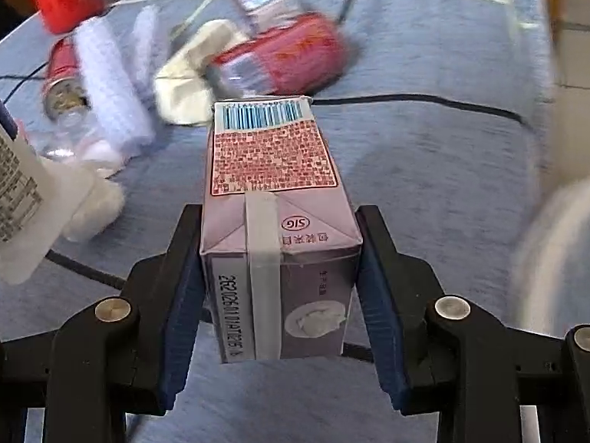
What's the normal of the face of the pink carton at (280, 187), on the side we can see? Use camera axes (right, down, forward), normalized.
[0.01, -0.71, -0.70]

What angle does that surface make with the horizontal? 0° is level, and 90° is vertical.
14 deg

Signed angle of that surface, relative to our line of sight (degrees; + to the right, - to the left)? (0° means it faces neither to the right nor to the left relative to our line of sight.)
-1

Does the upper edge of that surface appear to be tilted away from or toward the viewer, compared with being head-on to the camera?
away from the viewer

